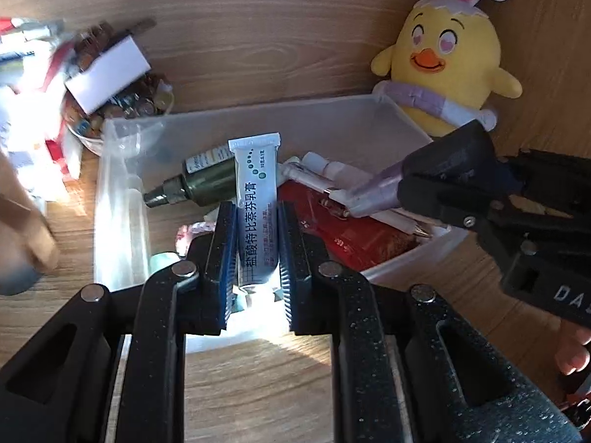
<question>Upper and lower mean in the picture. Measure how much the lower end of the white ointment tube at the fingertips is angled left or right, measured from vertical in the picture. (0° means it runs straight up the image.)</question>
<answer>Left by 1 deg.</answer>
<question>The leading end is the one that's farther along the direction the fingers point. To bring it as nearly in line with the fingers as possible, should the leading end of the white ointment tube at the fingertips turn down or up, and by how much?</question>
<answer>Turn it down by 37 deg.</answer>
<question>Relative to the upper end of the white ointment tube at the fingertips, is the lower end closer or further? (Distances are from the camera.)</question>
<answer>Closer.</answer>
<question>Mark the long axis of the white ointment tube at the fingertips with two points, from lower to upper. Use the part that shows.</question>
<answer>(x=257, y=286) and (x=258, y=132)</answer>
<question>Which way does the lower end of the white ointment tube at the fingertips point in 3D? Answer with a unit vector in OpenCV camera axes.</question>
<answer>[0.05, 0.93, -0.36]</answer>
